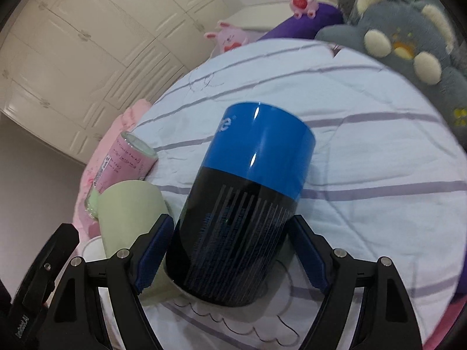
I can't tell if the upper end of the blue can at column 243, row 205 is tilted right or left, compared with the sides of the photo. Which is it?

right

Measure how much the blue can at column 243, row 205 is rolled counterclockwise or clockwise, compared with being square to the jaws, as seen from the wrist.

clockwise by 21°

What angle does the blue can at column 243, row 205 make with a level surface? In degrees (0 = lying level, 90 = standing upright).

5°

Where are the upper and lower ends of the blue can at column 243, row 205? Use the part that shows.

column 275, row 107 and column 205, row 300

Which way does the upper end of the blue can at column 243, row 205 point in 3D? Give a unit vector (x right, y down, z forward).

(0.33, -0.94, 0.10)

